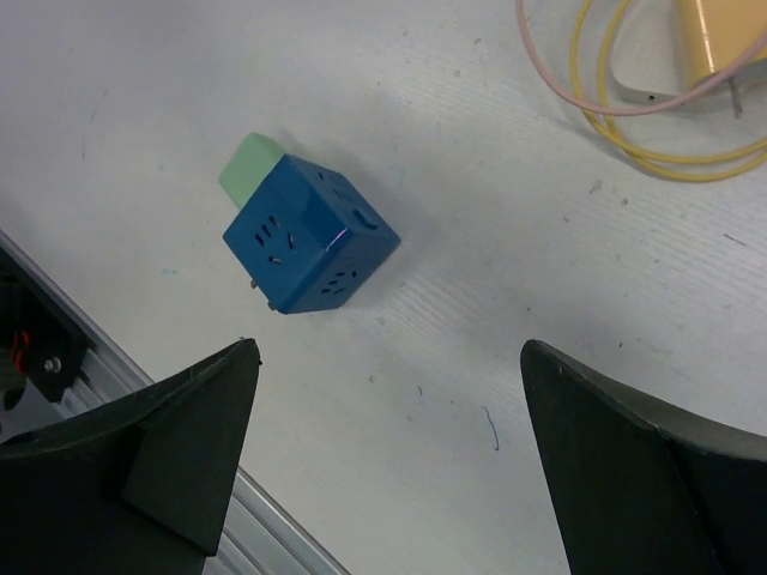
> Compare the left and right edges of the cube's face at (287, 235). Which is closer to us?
right
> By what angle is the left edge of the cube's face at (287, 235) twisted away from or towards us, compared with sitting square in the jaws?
25 degrees away
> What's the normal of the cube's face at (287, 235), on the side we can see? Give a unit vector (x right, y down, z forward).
x=-0.44, y=0.00, z=-0.90
